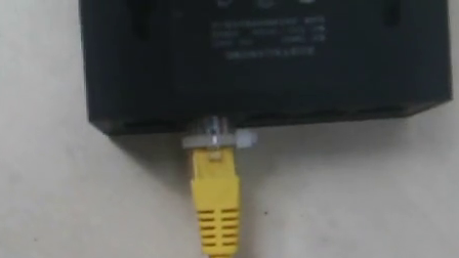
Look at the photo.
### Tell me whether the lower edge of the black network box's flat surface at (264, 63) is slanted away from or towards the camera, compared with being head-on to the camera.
towards the camera

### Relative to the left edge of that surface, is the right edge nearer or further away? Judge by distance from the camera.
further away

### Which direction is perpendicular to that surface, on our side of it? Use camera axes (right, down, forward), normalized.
(0.11, -0.15, -0.98)

